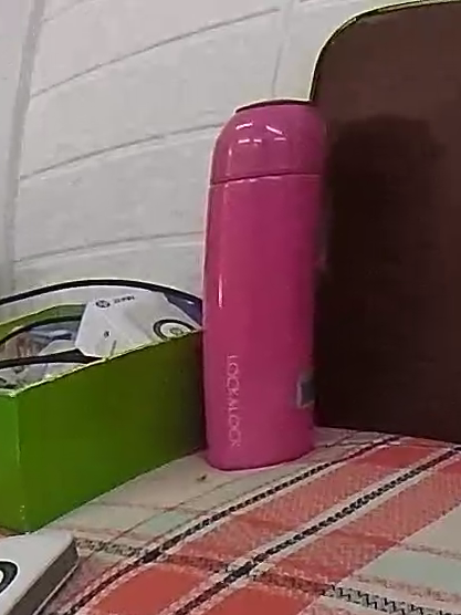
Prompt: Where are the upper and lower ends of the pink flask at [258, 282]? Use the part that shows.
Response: [270, 101] and [265, 465]

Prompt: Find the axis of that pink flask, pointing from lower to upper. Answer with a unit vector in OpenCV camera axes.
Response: [-0.09, -0.99, -0.05]

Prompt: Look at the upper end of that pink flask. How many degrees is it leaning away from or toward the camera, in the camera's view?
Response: 2° toward

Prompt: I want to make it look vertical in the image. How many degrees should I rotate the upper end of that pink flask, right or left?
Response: turn it 1° left

